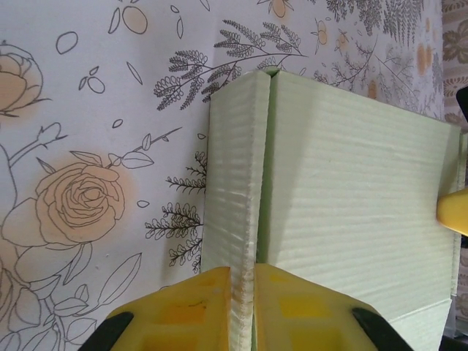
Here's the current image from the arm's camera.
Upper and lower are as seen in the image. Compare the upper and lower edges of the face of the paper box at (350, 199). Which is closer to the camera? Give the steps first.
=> Normal (right, down, forward): [0.50, 0.07, -0.87]
Result: the upper edge
